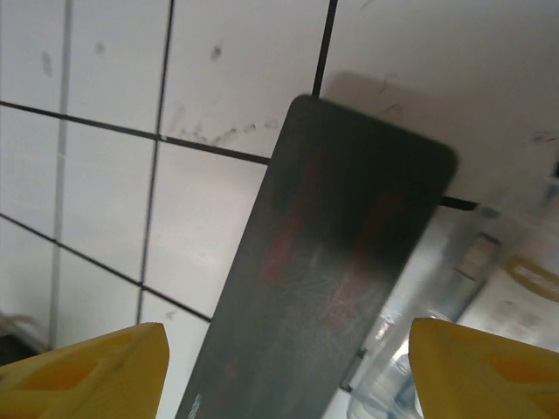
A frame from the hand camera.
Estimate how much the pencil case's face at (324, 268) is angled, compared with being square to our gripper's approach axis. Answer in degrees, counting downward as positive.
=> -20
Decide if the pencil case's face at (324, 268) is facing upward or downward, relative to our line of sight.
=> Down.
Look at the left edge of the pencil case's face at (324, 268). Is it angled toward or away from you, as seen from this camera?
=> Away.
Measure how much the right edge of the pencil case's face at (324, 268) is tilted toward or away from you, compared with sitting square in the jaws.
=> 26° toward.
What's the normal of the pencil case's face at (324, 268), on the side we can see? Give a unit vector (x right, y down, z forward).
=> [-0.45, 0.11, -0.89]
